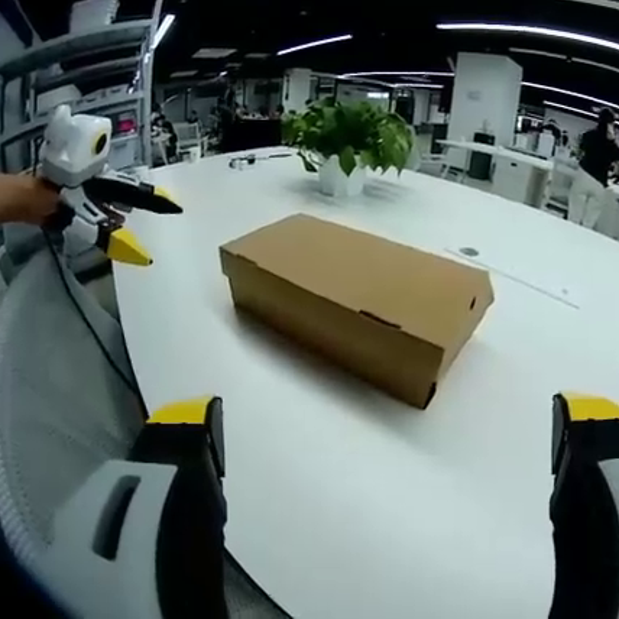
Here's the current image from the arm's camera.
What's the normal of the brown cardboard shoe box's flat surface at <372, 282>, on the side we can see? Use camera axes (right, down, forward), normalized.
x=-0.05, y=-0.79, z=-0.61
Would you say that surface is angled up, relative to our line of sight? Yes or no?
Yes.
